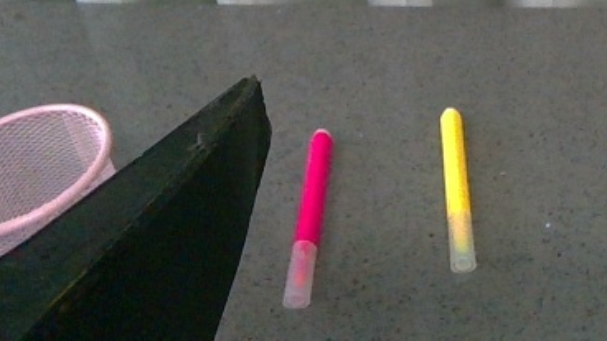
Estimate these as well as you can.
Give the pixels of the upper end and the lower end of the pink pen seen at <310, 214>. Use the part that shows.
<323, 129> and <295, 307>
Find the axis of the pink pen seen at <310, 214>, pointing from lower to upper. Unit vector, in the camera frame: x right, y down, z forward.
[0.12, -0.77, 0.63]
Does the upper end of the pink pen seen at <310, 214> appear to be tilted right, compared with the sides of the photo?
Yes
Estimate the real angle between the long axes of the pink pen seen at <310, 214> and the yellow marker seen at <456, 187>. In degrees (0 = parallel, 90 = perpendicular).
4 deg
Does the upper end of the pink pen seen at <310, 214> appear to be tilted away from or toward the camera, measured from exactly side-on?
Away from the camera
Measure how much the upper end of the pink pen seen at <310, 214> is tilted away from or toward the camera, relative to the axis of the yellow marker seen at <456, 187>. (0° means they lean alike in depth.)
3 deg away from the camera
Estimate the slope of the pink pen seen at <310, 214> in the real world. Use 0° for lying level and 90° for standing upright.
4 deg
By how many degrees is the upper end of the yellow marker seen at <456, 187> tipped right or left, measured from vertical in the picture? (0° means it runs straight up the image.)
5 deg left
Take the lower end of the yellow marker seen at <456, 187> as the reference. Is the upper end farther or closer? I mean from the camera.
Farther
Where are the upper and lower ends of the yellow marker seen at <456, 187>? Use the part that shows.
<450, 107> and <463, 272>
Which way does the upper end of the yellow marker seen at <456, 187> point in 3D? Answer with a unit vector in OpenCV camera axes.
[0.08, -0.81, 0.58]
